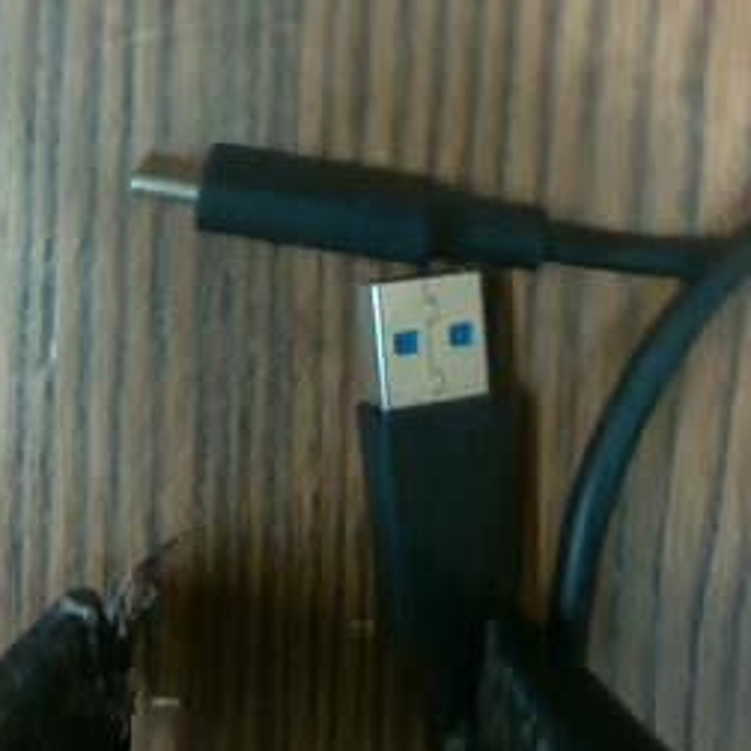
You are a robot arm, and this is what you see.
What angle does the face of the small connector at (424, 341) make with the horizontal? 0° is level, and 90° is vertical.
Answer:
5 degrees
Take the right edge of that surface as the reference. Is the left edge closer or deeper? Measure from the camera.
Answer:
Closer
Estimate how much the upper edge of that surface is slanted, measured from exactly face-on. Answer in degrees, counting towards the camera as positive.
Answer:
6
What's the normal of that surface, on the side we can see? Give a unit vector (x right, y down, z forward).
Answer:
x=0.15, y=0.13, z=-0.98
